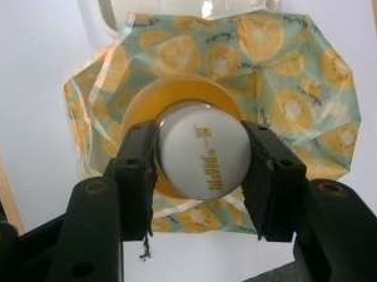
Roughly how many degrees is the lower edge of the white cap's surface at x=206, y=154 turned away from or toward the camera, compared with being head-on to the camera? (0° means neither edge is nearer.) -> 7° away from the camera
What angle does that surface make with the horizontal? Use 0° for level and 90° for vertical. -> 6°
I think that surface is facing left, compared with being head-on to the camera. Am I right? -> no
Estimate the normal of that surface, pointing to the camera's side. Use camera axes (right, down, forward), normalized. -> (0.14, 0.07, -0.99)
